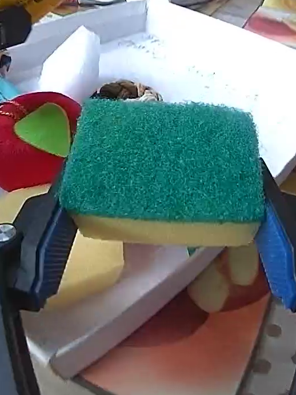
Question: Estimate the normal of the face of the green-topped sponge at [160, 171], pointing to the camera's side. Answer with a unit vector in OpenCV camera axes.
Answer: [-0.05, -0.38, -0.92]

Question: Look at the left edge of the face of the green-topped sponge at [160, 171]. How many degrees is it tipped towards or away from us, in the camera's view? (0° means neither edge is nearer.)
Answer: Away by 1°

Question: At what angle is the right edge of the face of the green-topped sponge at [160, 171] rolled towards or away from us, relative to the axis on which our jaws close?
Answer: Towards by 1°

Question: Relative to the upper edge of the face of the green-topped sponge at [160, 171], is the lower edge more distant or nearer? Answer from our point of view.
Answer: Nearer

